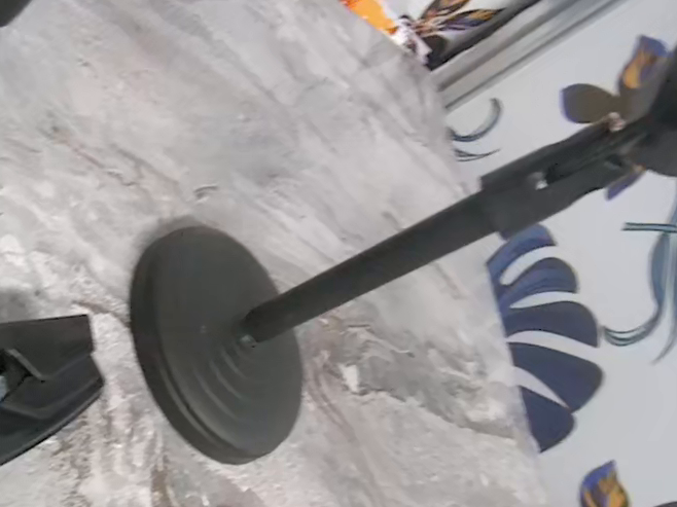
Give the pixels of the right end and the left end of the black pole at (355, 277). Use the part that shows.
(489, 209) and (239, 335)
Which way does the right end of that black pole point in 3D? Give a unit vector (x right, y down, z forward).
(0.85, -0.40, -0.33)
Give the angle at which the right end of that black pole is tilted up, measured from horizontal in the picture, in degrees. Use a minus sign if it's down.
27
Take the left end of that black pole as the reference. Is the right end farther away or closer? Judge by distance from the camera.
Closer.
